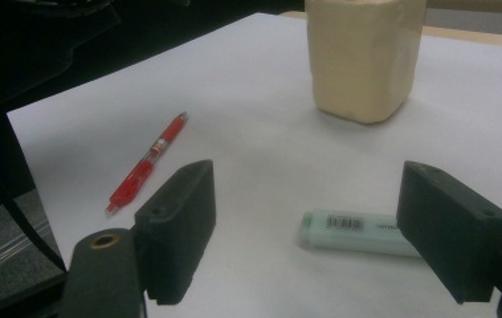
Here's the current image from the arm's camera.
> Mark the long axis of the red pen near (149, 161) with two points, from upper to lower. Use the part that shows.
(185, 112) and (109, 214)
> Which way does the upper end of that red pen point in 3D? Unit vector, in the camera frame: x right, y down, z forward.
x=0.24, y=-0.67, z=0.71
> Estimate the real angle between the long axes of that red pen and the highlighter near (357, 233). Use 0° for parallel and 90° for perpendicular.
85°
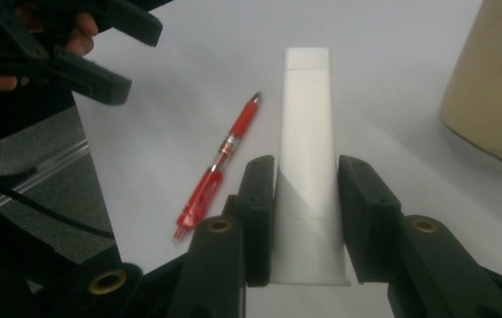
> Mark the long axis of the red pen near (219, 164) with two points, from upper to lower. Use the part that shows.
(259, 92) and (178, 240)
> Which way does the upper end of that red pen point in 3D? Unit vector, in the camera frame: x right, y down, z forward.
x=0.40, y=-0.81, z=0.42
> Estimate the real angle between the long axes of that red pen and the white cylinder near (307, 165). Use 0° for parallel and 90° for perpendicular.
21°
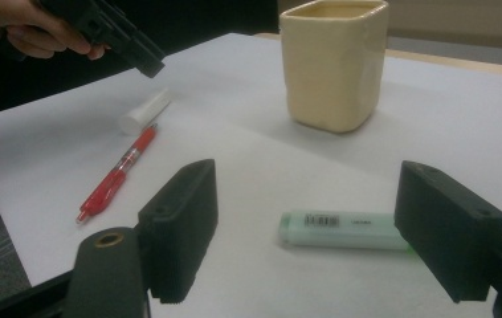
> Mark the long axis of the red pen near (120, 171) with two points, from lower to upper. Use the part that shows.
(81, 224) and (156, 124)
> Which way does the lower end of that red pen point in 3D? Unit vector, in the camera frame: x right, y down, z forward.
x=-0.14, y=0.63, z=-0.77
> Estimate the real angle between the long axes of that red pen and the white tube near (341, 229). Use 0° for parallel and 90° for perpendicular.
87°
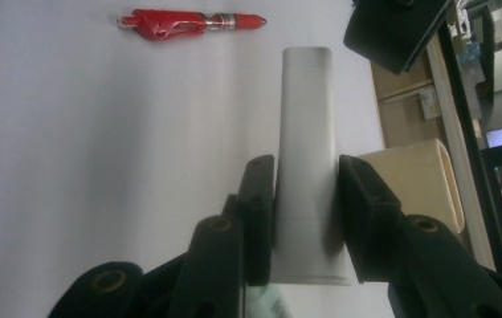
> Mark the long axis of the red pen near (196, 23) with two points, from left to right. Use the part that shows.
(120, 26) and (265, 20)
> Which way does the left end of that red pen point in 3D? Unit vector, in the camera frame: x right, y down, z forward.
x=-0.52, y=0.40, z=-0.75
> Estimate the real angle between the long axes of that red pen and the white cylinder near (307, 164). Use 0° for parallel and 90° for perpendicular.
49°
